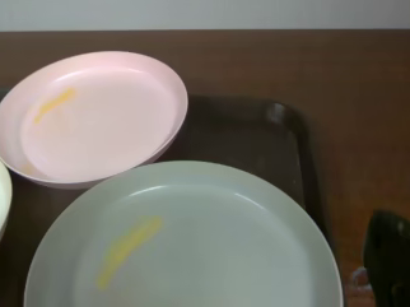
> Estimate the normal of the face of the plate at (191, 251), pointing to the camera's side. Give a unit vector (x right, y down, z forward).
[-0.02, -0.75, -0.67]
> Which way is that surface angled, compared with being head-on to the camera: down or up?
Up.
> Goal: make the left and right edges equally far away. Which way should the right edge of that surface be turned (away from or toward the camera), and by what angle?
Turn it 2° away from the camera.
